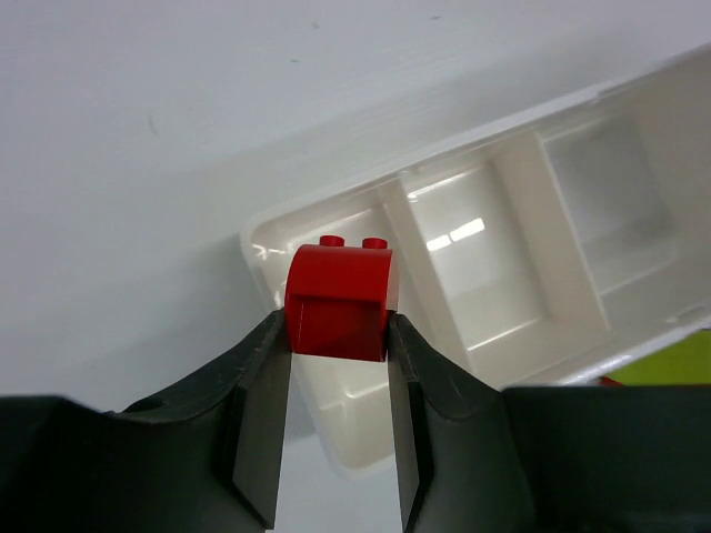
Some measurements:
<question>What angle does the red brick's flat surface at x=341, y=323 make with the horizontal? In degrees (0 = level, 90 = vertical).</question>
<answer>17°.</answer>
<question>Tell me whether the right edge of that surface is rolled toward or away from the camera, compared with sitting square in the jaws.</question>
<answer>Toward the camera.</answer>
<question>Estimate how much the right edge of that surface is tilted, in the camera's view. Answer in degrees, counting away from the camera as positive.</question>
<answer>-13</answer>
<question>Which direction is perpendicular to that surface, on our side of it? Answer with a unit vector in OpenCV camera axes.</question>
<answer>x=-0.20, y=-0.04, z=-0.98</answer>
